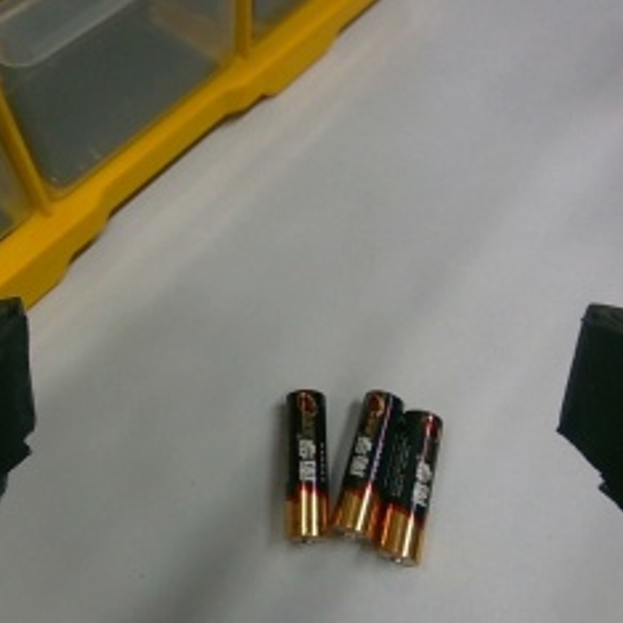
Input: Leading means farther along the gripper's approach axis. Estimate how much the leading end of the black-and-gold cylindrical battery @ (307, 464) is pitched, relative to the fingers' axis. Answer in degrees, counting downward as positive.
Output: -46
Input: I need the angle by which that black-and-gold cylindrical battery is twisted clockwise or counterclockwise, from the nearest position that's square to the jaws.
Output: 4° CW
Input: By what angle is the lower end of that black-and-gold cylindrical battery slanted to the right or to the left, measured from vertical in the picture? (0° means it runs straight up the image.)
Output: 0°
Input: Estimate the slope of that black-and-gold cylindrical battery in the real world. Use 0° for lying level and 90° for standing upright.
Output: 3°
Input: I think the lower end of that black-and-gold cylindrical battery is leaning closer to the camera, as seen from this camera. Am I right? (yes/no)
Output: Yes
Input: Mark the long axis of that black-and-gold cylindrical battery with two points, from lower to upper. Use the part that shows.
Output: (307, 542) and (307, 390)
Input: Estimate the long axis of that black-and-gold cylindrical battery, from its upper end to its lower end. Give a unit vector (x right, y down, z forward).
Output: x=0.00, y=0.90, z=-0.44
